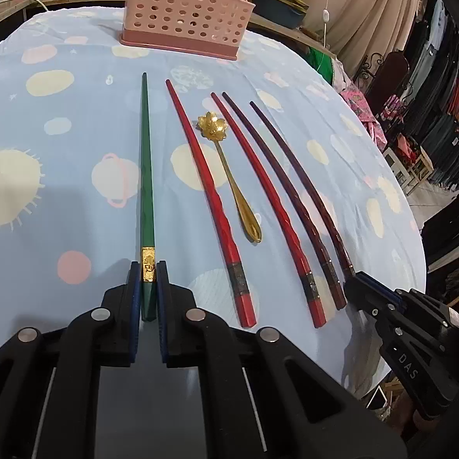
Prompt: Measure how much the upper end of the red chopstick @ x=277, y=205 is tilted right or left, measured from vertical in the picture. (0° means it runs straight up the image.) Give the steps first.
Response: Ends: upper x=211, y=93; lower x=320, y=327
Result: Left by 25°.

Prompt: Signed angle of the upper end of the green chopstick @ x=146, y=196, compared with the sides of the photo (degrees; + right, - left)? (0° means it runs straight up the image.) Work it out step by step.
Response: Ends: upper x=144, y=72; lower x=149, y=321
Result: -1

